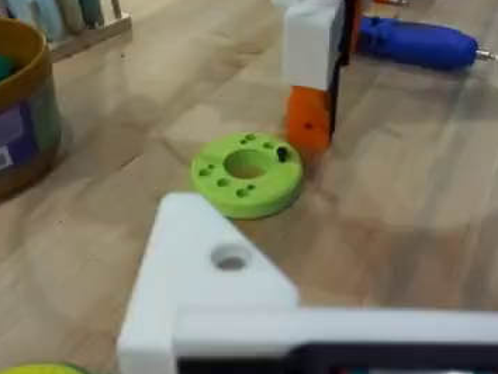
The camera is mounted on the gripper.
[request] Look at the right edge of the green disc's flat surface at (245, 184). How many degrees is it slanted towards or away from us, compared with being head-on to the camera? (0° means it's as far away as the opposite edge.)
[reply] 5 degrees towards.
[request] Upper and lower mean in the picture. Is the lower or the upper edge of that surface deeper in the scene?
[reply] Upper.
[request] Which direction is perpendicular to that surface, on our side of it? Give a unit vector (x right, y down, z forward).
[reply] (-0.05, -0.72, -0.69)
